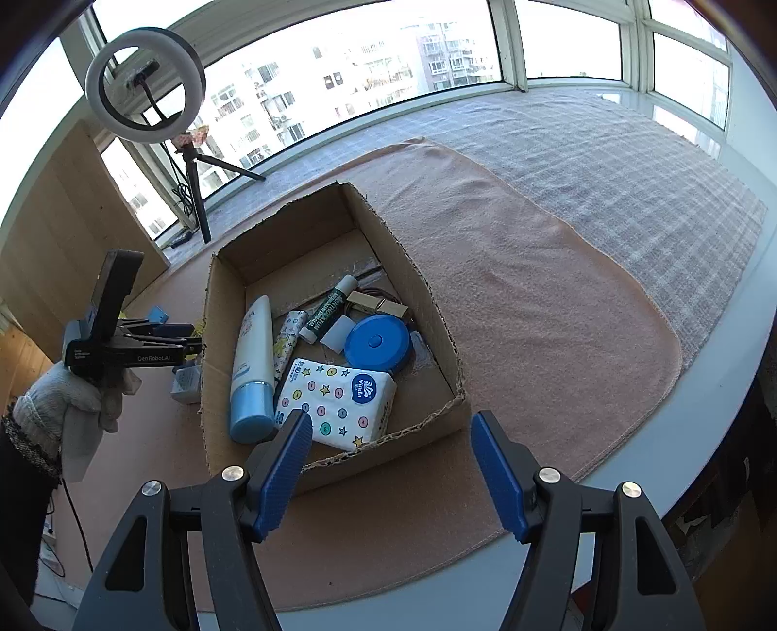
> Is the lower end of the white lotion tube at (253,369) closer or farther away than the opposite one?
closer
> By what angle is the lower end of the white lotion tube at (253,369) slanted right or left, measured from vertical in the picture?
left by 3°
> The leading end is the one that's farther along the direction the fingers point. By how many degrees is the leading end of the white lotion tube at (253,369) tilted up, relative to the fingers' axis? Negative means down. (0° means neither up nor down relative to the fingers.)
33
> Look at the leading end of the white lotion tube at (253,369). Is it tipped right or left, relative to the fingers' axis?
left
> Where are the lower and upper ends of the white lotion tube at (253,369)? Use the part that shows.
(251,443) and (260,294)
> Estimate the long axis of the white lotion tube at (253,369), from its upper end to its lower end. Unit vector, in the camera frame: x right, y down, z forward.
x=0.24, y=0.67, z=-0.70
